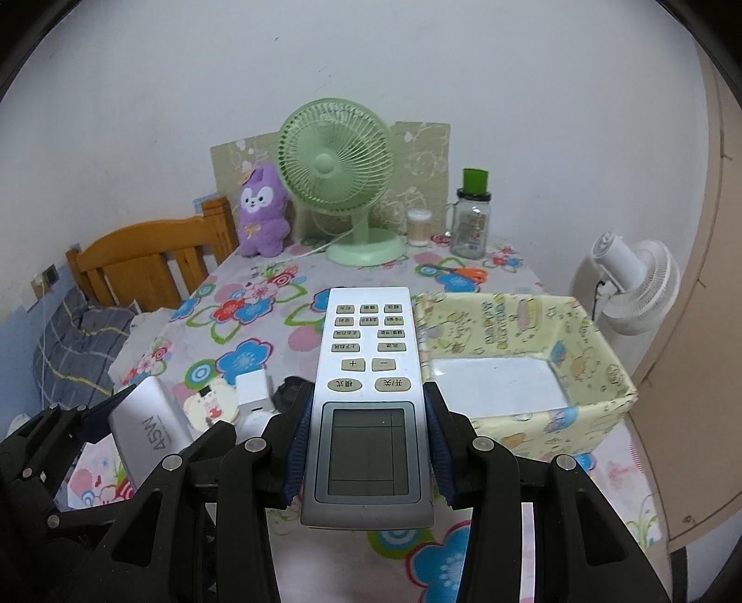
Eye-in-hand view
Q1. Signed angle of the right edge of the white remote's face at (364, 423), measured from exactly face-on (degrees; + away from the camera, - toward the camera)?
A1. -4

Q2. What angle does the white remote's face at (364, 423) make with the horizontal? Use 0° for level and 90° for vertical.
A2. 7°

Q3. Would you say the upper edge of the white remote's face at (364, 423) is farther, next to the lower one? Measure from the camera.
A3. yes

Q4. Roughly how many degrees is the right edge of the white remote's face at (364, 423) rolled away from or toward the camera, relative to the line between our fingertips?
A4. toward by 3°

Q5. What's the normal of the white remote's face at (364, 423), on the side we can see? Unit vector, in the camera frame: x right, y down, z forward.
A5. (-0.04, -0.75, -0.66)

